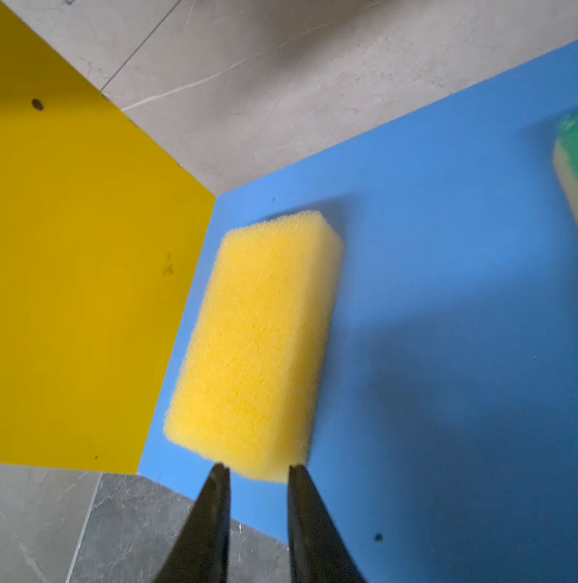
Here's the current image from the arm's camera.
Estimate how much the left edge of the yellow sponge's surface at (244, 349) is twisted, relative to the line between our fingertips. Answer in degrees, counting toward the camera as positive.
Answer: -38
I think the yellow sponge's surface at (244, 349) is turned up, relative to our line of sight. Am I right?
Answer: Yes.
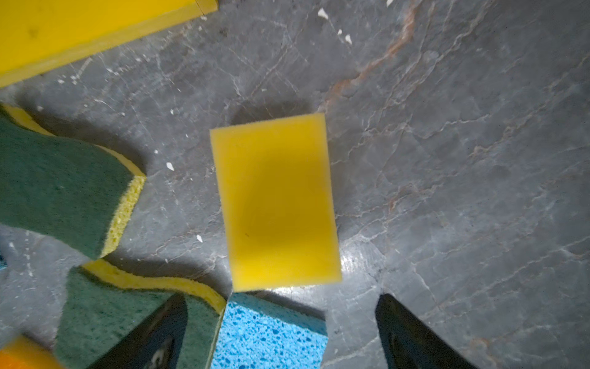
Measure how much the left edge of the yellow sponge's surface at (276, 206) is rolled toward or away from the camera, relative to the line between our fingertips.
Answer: Away from the camera by 2 degrees.
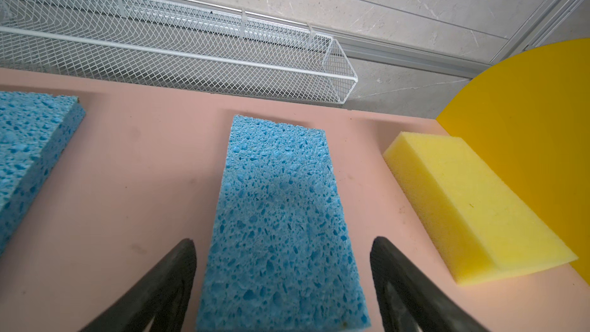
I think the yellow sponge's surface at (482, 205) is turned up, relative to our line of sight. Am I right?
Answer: Yes.
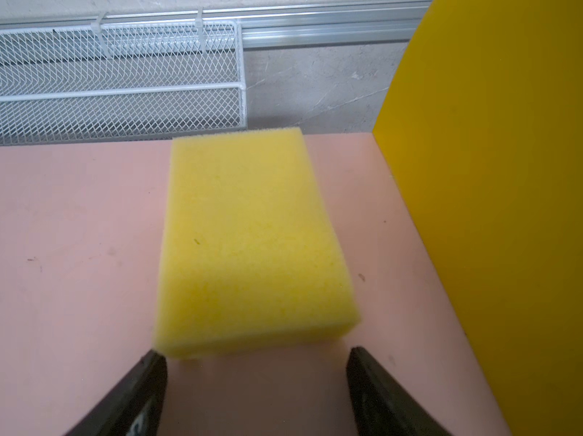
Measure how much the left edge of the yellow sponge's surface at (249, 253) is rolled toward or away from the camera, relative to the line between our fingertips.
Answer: Away from the camera by 1 degree.
